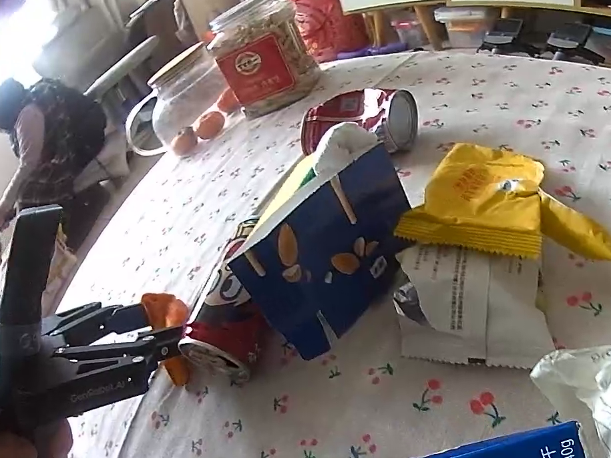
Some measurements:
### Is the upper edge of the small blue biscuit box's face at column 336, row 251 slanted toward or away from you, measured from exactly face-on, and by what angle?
0 deg

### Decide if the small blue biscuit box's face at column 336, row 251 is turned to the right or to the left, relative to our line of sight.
To the right

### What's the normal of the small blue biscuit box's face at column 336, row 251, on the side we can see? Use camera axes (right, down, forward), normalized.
x=0.58, y=-0.04, z=-0.81

